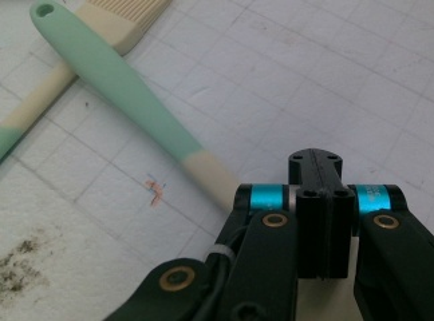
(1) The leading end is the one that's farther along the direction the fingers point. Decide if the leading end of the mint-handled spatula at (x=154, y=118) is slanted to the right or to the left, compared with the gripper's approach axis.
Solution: Left.
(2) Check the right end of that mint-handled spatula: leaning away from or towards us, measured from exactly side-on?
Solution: Towards.
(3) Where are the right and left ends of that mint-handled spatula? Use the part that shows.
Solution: (x=239, y=200) and (x=34, y=4)
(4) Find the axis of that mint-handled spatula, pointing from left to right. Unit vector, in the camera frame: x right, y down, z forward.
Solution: x=0.69, y=0.66, z=-0.30
